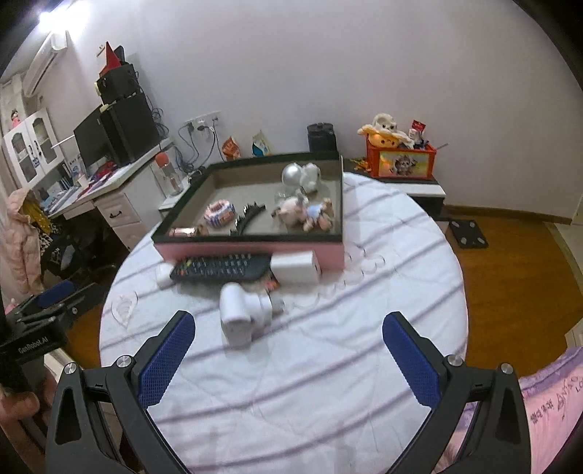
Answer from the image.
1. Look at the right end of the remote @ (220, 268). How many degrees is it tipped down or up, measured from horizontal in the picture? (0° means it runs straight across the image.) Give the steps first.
Ends: right (271, 266); left (169, 270)
Result: 3° up
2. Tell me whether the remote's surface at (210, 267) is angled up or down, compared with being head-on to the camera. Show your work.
Normal (right, down, forward): (-0.24, -0.80, -0.56)
Result: up
